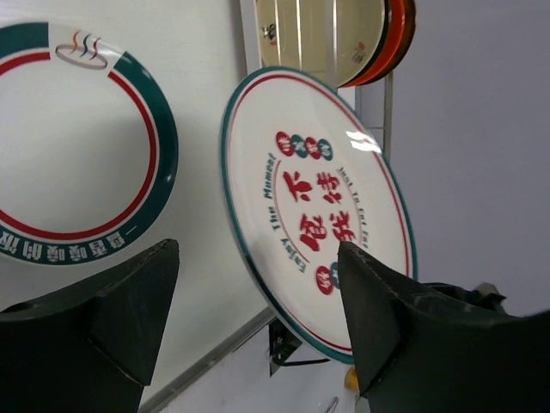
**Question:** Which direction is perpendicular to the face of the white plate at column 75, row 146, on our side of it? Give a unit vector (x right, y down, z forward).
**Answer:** (0.80, 0.17, -0.58)

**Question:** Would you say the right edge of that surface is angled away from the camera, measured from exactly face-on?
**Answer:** yes

